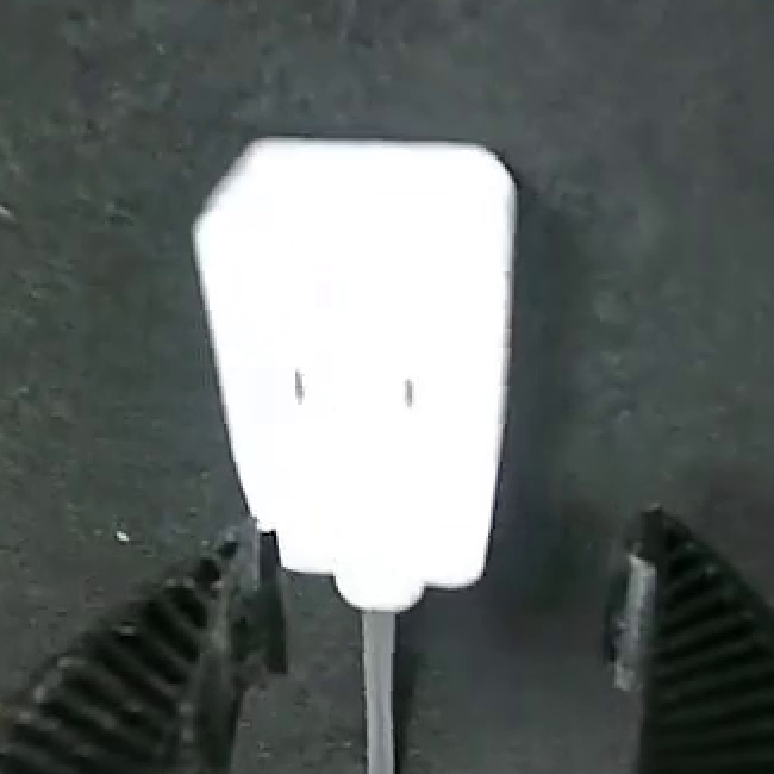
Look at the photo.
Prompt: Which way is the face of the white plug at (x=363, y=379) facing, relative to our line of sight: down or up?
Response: down

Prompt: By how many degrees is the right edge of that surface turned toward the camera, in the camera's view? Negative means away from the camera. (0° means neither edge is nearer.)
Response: 11

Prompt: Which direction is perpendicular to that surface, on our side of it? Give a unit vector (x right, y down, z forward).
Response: (-0.14, 0.58, -0.80)

